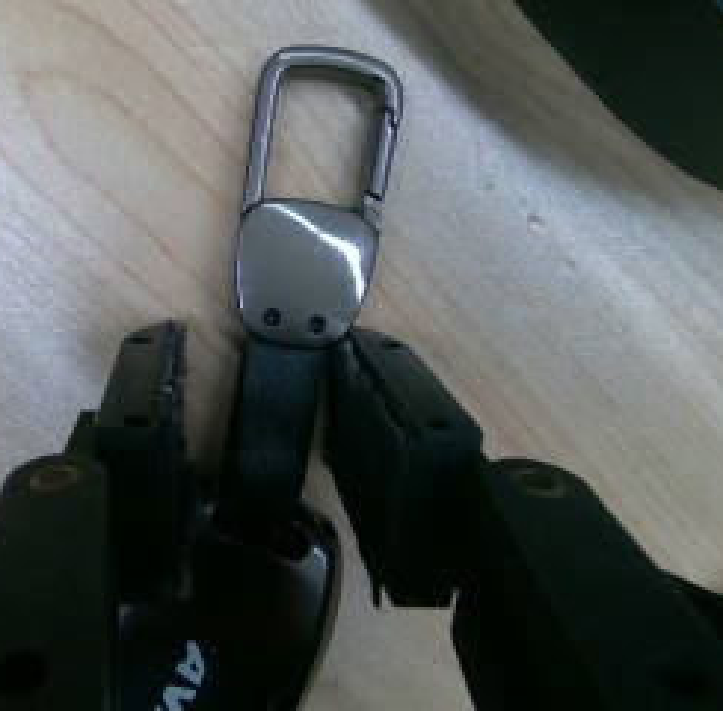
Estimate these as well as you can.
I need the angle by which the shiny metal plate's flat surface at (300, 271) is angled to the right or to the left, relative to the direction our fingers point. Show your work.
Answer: Normal (right, down, forward): [0.22, 0.21, -0.95]
Fingers: [-0.23, -0.31, 0.92]
Result: To the left by 1 deg
